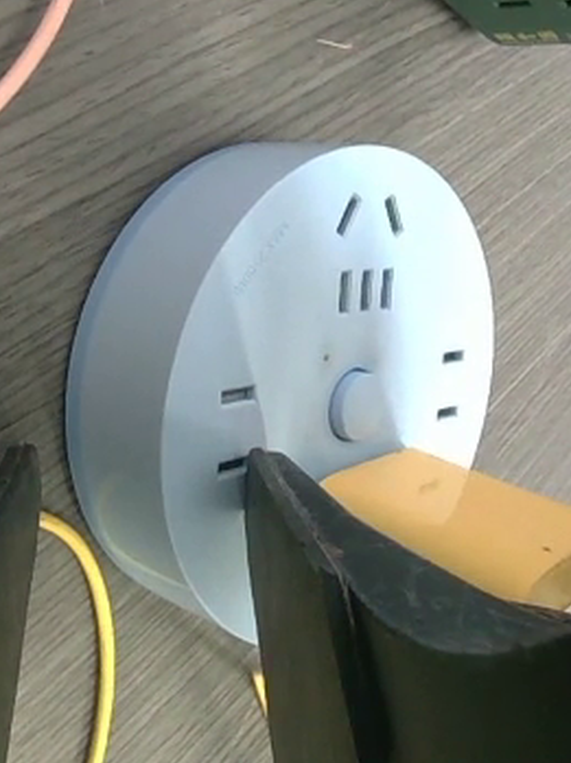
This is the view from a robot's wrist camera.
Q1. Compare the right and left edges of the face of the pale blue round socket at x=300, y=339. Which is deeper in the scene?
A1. right

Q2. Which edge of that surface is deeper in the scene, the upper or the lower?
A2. lower

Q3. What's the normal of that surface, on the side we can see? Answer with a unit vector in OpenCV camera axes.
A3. [0.71, 0.21, -0.67]

